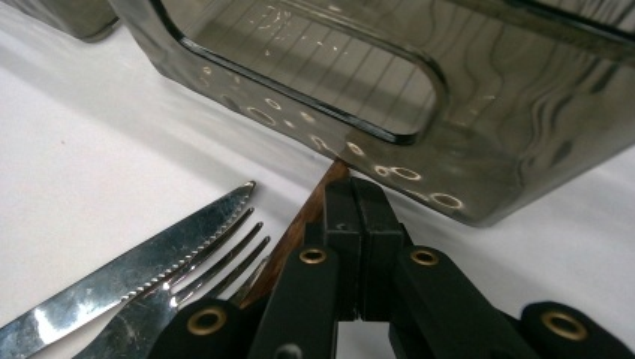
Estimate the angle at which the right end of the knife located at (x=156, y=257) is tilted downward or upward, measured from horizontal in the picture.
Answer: 32 degrees upward
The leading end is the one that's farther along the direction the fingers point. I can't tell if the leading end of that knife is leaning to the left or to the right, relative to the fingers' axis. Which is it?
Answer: To the right
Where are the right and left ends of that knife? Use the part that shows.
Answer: (x=260, y=192) and (x=0, y=354)
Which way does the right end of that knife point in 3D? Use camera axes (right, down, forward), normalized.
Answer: x=0.83, y=-0.53, z=0.17
